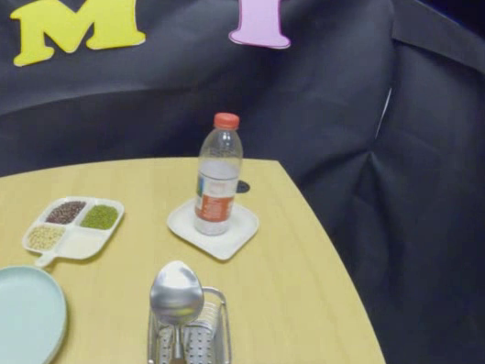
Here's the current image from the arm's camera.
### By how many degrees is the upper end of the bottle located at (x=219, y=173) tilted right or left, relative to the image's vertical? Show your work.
Ends: upper (x=227, y=113); lower (x=210, y=235)
Result: Right by 8°.

